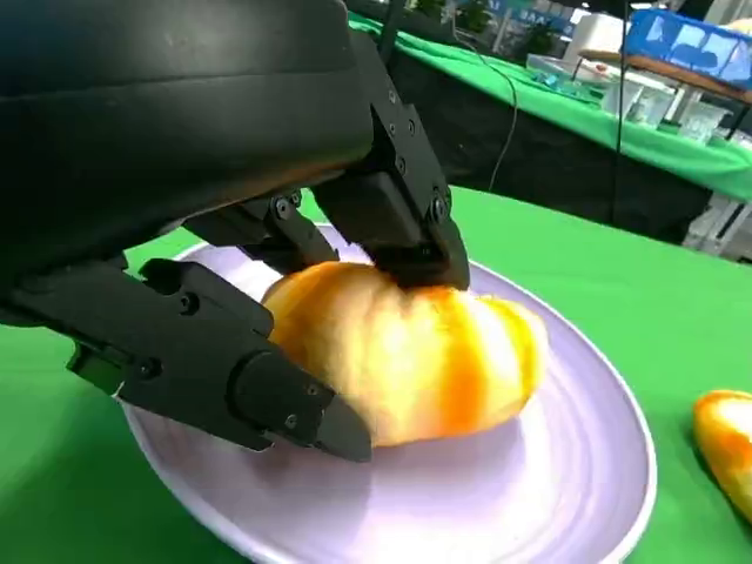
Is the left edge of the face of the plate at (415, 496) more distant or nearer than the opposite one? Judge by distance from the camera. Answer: nearer
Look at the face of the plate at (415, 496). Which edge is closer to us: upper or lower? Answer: lower
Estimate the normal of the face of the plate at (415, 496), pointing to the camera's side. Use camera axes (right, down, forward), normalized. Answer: [0.24, -0.83, -0.50]
